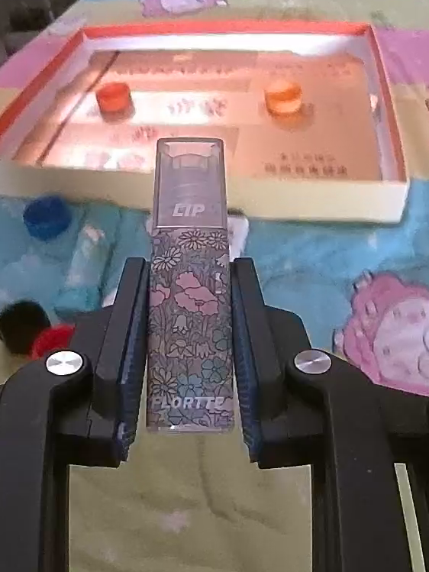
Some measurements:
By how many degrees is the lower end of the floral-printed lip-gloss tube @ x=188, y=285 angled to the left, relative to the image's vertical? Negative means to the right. -1
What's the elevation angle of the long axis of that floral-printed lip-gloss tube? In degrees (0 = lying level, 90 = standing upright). 18 degrees
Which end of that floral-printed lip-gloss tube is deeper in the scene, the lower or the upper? the upper end
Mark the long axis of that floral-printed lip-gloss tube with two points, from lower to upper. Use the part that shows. x=191, y=431 and x=186, y=137
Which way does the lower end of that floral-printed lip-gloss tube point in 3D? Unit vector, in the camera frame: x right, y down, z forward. (0.04, 0.95, -0.30)
